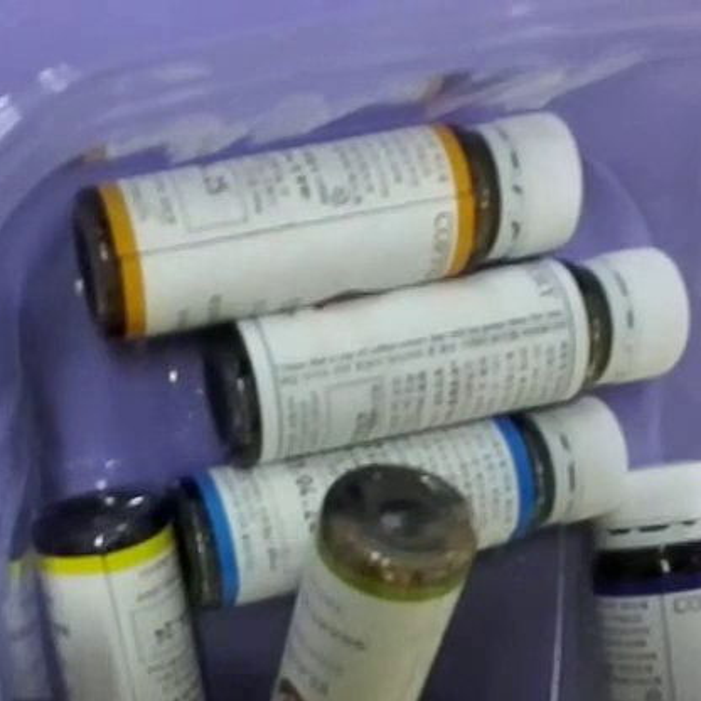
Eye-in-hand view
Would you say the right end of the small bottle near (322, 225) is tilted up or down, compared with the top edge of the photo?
Up.
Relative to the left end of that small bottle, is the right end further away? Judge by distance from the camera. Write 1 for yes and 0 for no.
1
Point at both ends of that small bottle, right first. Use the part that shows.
(581, 174) and (79, 272)
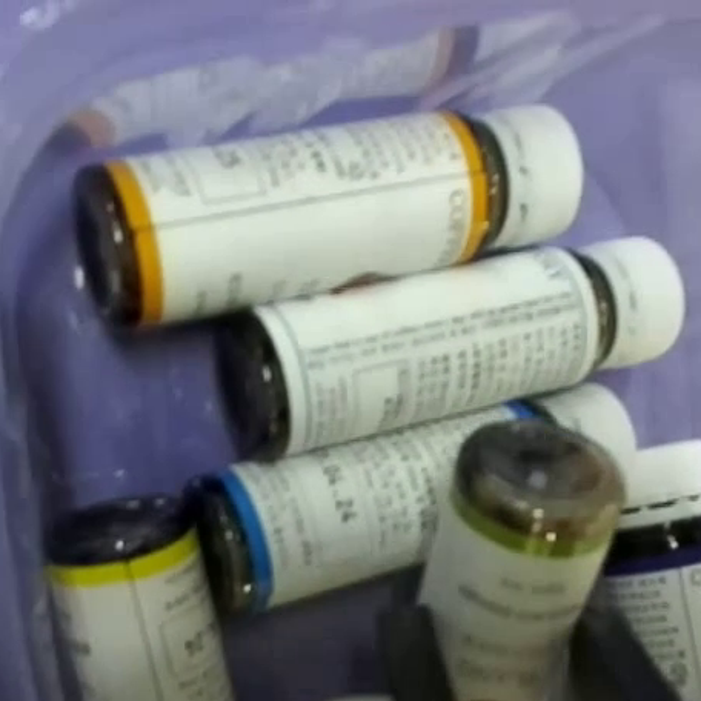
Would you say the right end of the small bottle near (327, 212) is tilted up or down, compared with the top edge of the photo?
Up.
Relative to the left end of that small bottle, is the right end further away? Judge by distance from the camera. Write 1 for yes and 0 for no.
1
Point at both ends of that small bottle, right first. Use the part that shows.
(582, 167) and (79, 255)
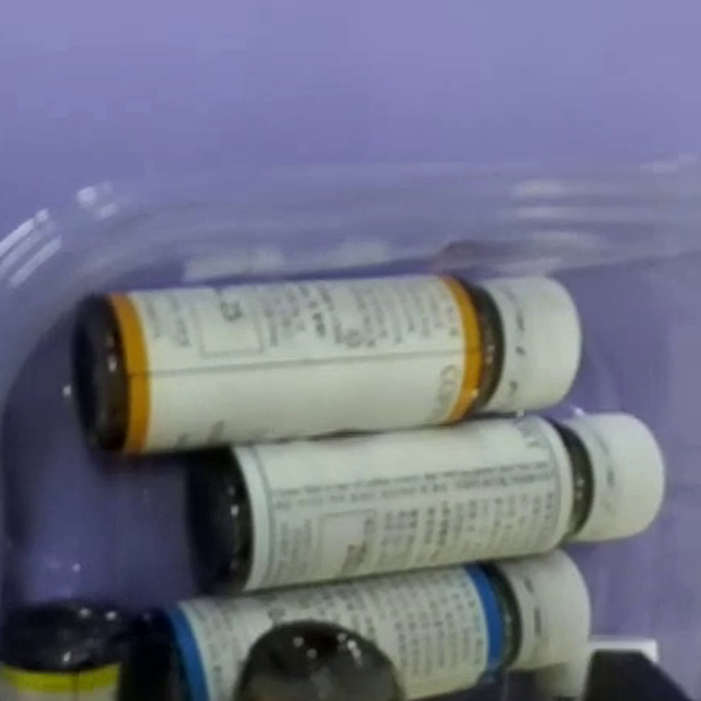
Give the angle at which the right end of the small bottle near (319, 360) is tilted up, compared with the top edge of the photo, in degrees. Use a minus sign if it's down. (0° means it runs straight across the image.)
4
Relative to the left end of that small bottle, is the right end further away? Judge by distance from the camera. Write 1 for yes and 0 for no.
1
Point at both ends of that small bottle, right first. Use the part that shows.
(580, 340) and (73, 378)
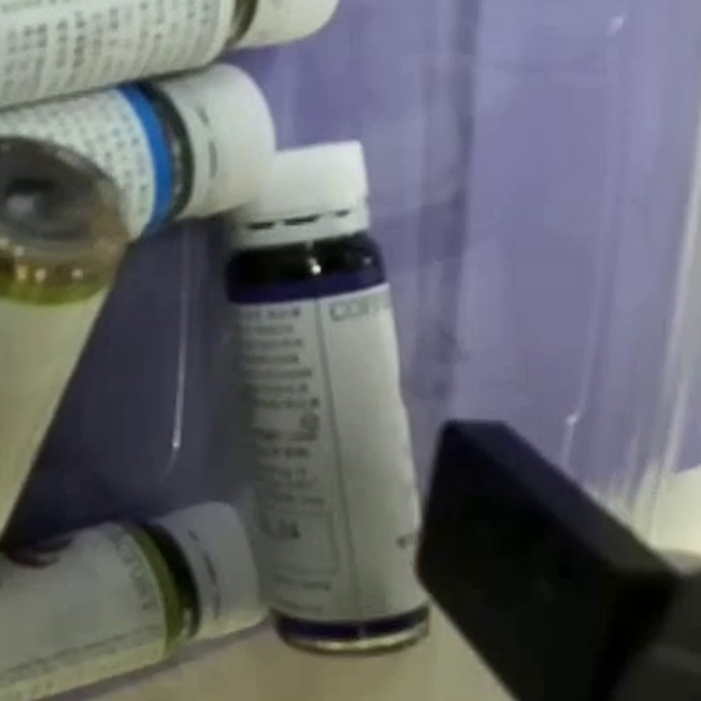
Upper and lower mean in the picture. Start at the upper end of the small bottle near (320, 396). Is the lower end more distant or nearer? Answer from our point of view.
More distant.
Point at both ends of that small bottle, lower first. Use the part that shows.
(354, 651) and (287, 150)
